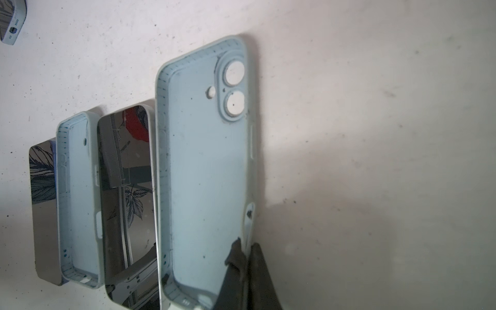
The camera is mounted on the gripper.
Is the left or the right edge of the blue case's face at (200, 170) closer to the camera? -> right
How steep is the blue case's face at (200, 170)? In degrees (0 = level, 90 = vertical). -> 1°
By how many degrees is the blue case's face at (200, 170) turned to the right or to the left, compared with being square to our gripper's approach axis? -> 26° left
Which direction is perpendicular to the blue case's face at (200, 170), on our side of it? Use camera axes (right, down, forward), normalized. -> (-0.39, 0.01, -0.92)
